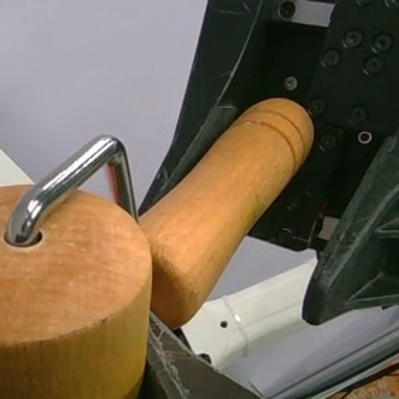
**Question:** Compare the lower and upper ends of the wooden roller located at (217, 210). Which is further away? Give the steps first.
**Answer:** Ends: upper (290, 99); lower (149, 313)
Axis, lower to upper (right, down, forward): x=0.33, y=-0.47, z=0.82
Result: Upper

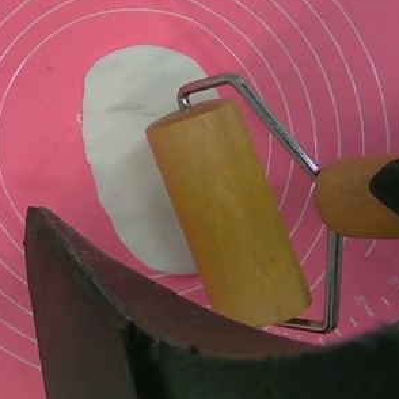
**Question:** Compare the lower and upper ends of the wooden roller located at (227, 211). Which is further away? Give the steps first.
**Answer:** Ends: upper (186, 108); lower (271, 323)
Axis, lower to upper (right, down, forward): x=-0.33, y=-0.94, z=-0.11
Result: Lower

